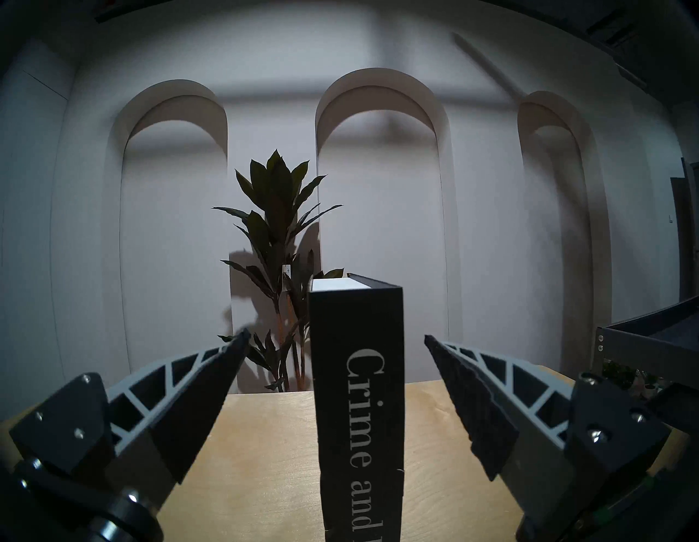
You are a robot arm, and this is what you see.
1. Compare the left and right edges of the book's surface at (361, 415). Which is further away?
the right edge
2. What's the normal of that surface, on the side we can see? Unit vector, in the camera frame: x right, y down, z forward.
(0.16, 0.01, -0.99)
